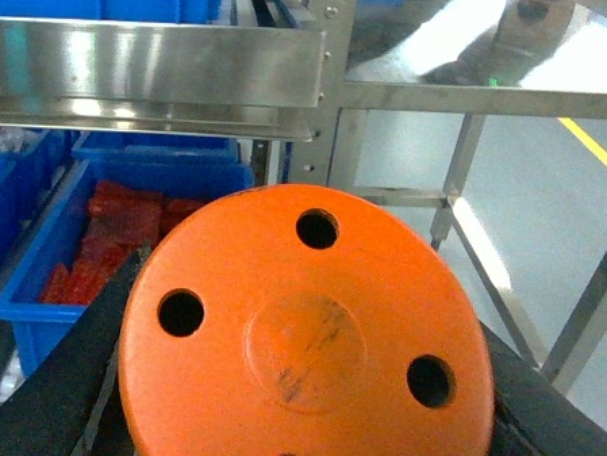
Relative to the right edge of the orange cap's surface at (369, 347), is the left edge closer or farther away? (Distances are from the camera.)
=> closer
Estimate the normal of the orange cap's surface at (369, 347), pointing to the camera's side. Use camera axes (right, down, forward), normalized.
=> x=0.18, y=-0.19, z=-0.96
